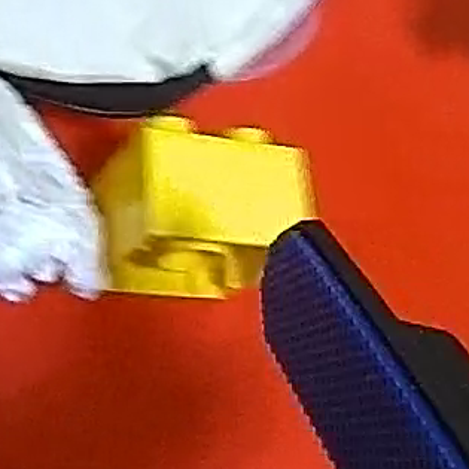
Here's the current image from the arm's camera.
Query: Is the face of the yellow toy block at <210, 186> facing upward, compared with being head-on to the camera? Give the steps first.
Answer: Normal (right, down, forward): (0.52, -0.30, -0.80)
Result: yes
